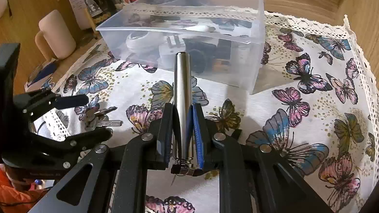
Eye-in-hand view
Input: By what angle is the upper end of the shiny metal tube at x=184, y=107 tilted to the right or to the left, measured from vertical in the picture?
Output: Left by 3 deg
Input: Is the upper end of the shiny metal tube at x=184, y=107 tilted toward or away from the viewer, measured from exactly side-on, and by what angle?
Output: Away by 26 deg
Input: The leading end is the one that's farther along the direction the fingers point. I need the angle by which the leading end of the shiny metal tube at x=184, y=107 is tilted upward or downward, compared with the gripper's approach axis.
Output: Up by 39 deg
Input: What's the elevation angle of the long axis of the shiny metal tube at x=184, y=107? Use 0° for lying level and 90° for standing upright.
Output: 9 deg
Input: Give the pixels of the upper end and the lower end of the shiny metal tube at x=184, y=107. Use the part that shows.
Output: x=181, y=51 and x=186, y=163
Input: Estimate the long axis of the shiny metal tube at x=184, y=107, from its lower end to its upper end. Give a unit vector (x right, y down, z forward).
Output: x=-0.06, y=-0.92, z=0.39
